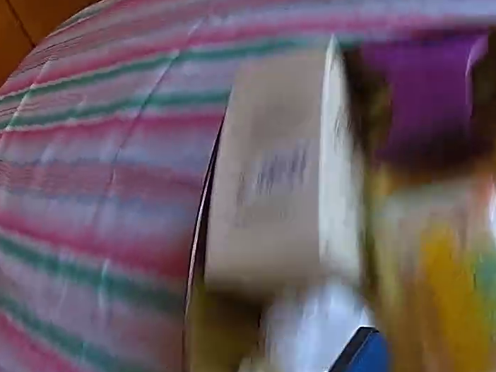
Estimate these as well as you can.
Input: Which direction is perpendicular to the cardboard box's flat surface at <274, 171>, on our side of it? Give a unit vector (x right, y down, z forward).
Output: [-0.54, -0.45, -0.71]
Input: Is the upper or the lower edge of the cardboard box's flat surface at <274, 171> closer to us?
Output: lower
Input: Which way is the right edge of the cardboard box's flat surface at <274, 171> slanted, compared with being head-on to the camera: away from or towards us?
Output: towards
